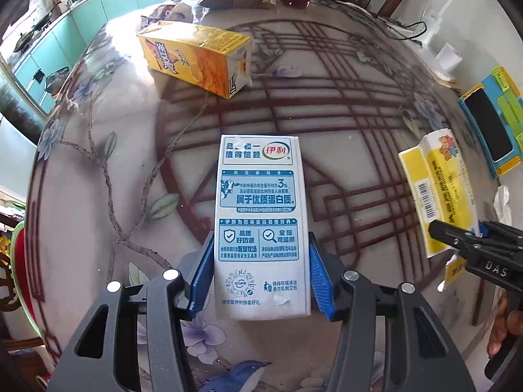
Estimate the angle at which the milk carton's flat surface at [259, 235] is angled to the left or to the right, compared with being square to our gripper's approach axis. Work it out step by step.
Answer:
Normal (right, down, forward): x=0.06, y=-0.31, z=-0.95
Fingers: x=-0.01, y=-0.31, z=0.95
Result: Right by 4°
